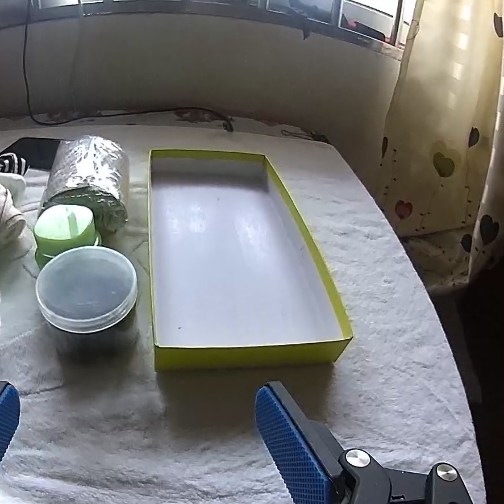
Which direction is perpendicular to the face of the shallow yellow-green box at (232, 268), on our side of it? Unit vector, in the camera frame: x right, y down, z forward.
x=0.20, y=-0.72, z=-0.66

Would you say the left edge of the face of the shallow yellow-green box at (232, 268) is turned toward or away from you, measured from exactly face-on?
toward

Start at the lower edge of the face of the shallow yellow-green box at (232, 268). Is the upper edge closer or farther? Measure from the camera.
farther

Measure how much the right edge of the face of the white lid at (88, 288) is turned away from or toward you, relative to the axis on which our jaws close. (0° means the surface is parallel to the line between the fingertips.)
2° toward

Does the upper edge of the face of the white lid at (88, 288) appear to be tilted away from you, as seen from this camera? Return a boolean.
true

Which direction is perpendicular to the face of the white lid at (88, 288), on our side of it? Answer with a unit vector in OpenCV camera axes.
x=0.22, y=-0.71, z=-0.67

